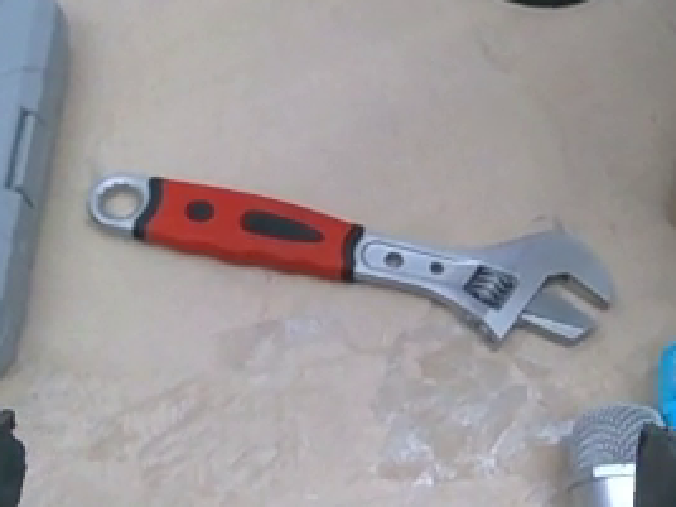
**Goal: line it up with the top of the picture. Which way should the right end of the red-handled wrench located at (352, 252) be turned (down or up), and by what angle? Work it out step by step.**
Ends: right (609, 308); left (91, 194)
Result: Turn it up by 12°

